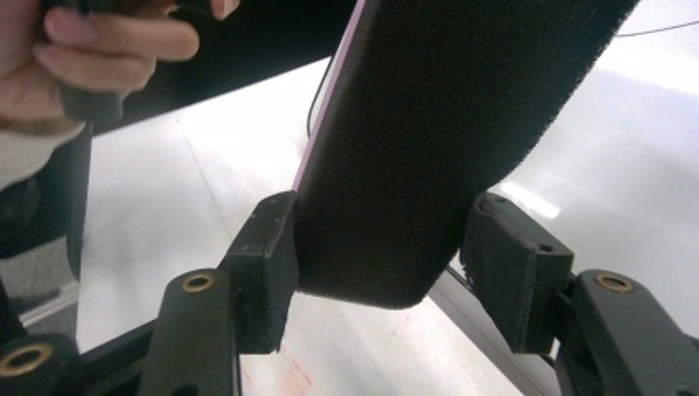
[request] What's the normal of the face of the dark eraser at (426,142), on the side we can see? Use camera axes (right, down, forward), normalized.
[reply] x=-0.01, y=0.47, z=-0.88
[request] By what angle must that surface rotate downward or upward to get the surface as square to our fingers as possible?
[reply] Turn it 10 degrees upward.
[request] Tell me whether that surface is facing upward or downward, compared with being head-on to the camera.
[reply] Downward.
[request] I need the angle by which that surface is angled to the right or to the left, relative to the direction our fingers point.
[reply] 1 degree to the left.
